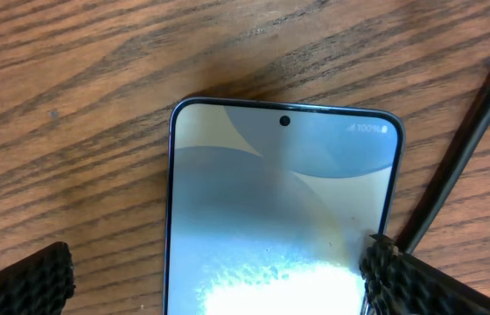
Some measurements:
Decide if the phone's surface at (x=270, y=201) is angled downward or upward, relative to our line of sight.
Down.

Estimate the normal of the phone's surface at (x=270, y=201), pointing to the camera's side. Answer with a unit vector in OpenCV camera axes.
[0.01, 0.19, -0.98]

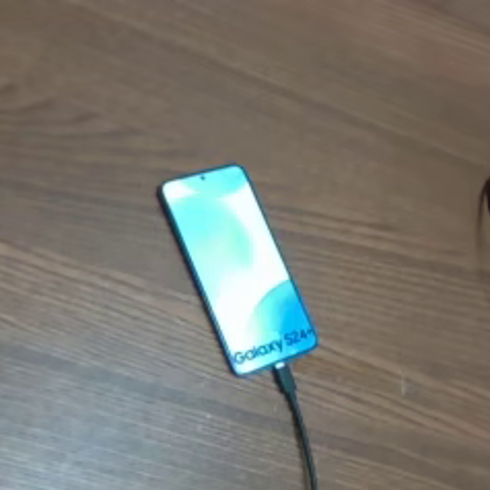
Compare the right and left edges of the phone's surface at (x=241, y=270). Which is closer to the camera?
Left.

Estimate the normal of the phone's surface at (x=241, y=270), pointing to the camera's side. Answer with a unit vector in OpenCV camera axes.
[0.39, -0.37, -0.85]

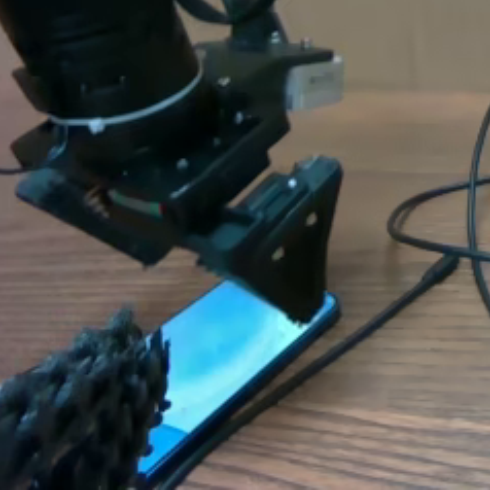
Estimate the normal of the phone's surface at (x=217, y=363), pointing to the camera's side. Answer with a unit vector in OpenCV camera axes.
[-0.24, -0.80, -0.54]

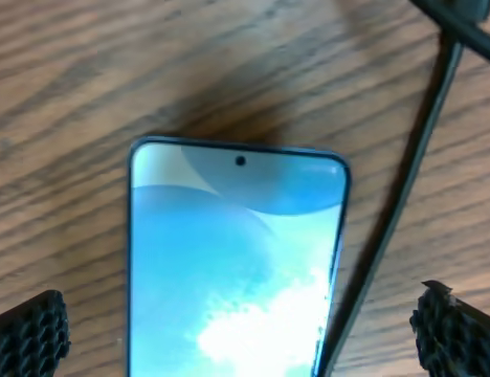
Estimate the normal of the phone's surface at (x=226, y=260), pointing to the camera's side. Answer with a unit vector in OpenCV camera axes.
[0.03, 0.25, -0.97]

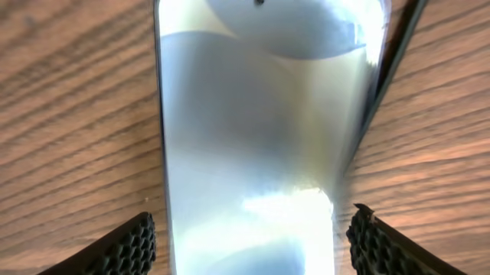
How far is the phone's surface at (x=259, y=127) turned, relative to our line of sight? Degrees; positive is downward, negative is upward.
19

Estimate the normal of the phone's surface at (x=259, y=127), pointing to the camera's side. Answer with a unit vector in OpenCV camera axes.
[-0.03, 0.37, -0.93]

